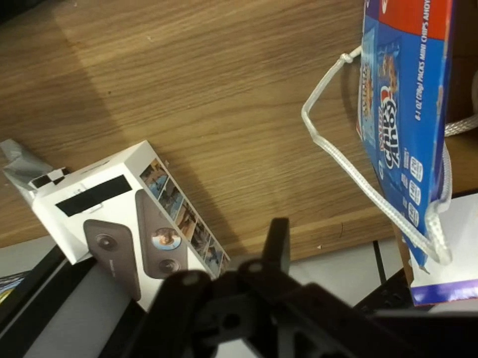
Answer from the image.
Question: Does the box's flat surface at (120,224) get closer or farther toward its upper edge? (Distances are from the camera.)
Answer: Closer.

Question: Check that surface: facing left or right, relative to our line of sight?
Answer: Left.

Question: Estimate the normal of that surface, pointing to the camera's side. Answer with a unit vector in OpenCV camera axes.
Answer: [-0.19, 0.48, -0.86]

